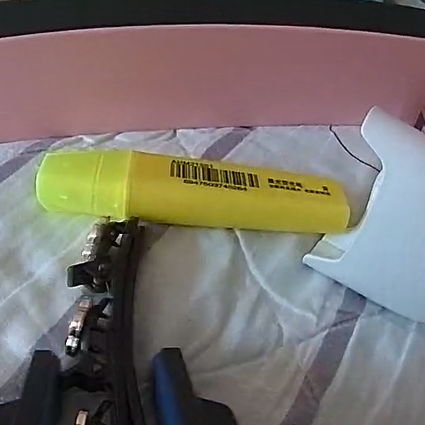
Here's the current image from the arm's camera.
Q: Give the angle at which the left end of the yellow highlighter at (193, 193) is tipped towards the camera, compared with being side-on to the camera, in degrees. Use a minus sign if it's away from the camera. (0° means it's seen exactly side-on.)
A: 7
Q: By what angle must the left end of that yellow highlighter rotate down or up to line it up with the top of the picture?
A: turn it 6° down
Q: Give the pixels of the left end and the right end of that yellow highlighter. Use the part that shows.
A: (36, 179) and (350, 211)
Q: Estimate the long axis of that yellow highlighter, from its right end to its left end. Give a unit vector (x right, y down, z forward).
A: (-0.98, -0.10, -0.15)
